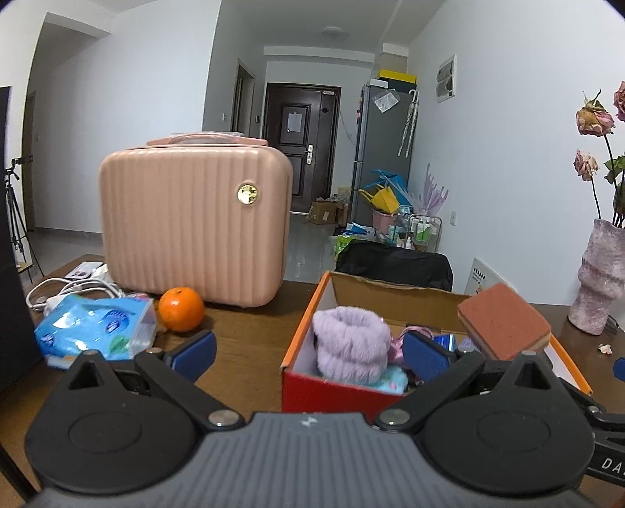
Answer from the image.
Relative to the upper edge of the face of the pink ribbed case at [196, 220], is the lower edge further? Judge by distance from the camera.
Yes.
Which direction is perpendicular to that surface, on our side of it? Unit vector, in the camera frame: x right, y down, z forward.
x=-0.01, y=0.32, z=-0.95
